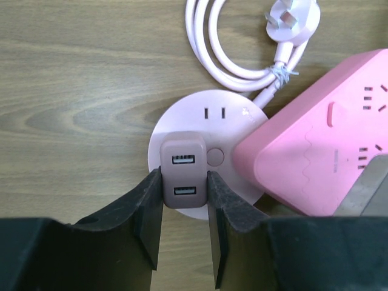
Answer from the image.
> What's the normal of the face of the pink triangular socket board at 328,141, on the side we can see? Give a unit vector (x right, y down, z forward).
x=0.26, y=0.11, z=-0.96
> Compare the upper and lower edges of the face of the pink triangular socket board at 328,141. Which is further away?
lower
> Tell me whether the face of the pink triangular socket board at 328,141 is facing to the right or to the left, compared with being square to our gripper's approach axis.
right
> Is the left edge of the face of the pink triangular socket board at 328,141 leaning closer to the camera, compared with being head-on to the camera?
yes
